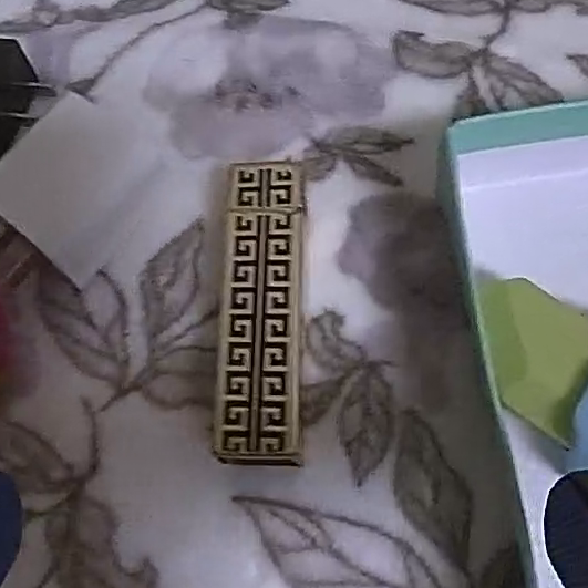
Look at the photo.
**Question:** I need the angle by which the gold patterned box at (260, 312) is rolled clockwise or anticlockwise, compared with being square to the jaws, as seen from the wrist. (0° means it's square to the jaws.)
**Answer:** clockwise by 1°

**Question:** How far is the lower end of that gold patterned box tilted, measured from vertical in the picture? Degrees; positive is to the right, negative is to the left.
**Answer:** -1

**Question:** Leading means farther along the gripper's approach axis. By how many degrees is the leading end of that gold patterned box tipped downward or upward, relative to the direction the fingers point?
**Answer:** up by 52°

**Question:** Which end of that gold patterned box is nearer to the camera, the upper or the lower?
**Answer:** lower

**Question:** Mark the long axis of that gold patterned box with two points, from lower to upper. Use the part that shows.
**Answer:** (256, 466) and (263, 159)

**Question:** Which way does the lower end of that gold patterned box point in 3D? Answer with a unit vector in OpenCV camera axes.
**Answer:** [0.00, 0.93, -0.38]

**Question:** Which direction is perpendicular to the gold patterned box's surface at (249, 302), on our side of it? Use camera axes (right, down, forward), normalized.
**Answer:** [-0.10, -0.38, -0.92]

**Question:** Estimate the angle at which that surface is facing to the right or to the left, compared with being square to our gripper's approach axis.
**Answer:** left by 10°

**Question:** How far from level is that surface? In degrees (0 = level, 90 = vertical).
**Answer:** 1°

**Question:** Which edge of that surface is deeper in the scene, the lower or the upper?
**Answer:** upper

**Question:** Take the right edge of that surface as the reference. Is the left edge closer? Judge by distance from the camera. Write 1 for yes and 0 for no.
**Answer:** 0

